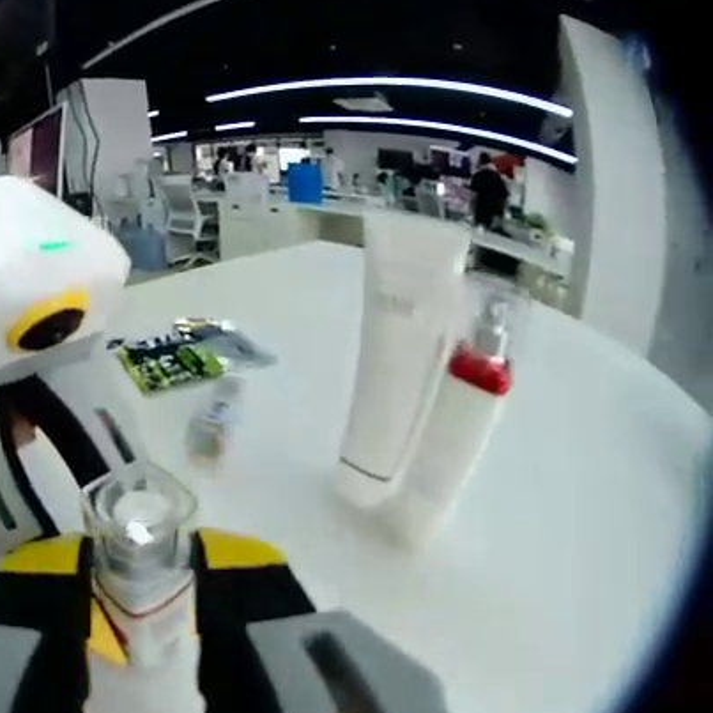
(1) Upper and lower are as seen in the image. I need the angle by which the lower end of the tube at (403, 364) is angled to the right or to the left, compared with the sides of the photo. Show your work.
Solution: Ends: lower (356, 506); upper (423, 217)
Result: 13 deg to the left
